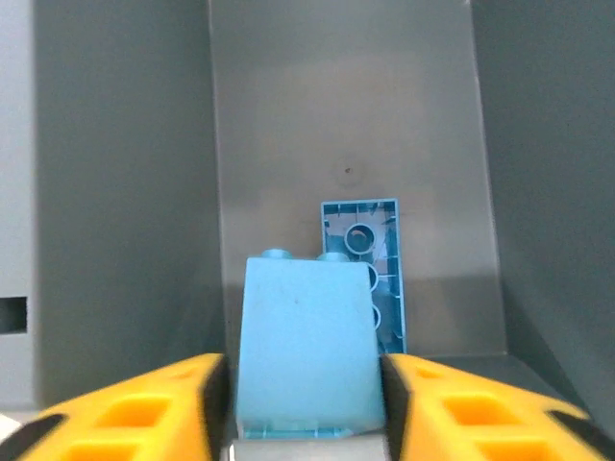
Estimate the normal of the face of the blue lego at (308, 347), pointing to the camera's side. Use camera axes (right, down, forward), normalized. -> [0.07, -0.52, -0.85]
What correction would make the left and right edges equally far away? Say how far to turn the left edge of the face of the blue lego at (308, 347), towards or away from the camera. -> turn it 4 degrees away from the camera
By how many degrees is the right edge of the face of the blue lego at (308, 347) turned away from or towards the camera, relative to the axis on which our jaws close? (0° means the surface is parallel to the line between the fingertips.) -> 3 degrees away
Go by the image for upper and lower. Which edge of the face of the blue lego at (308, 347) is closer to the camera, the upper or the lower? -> lower
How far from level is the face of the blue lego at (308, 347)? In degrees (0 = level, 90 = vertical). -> 29 degrees
